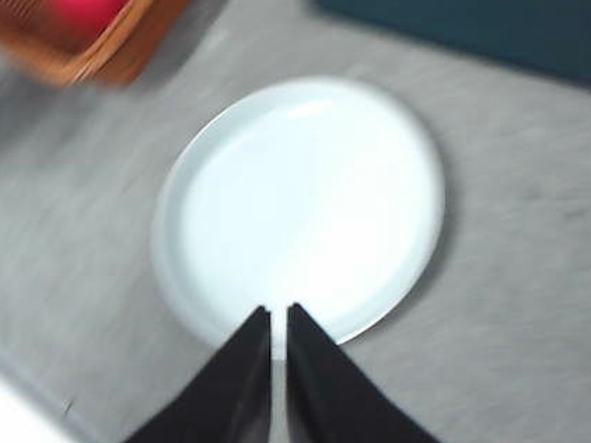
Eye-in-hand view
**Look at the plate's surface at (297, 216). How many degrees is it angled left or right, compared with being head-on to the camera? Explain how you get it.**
Normal (right, down, forward): [-0.33, -0.35, -0.88]
Result: left by 20 degrees

